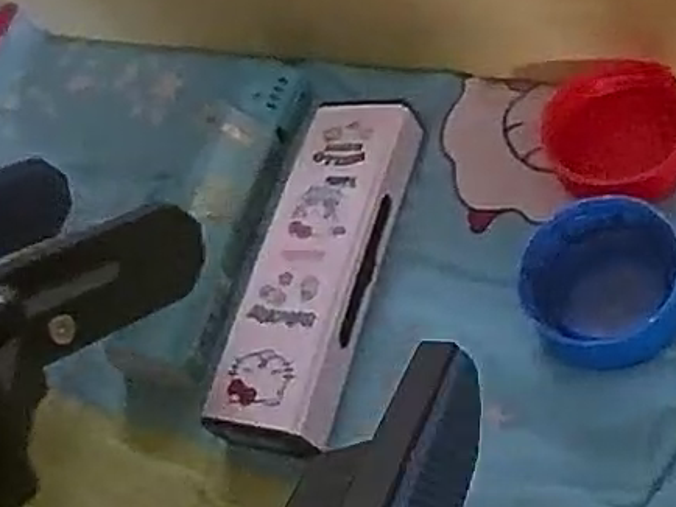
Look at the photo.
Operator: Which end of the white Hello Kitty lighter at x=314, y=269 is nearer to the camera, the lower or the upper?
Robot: lower
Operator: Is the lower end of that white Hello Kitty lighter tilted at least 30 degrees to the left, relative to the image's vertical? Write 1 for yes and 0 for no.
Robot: 0
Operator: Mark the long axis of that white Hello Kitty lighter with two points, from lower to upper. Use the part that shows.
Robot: x=260, y=447 and x=375, y=92
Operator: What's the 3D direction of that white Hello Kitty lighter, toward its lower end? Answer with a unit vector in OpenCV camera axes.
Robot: [-0.29, 0.87, -0.40]
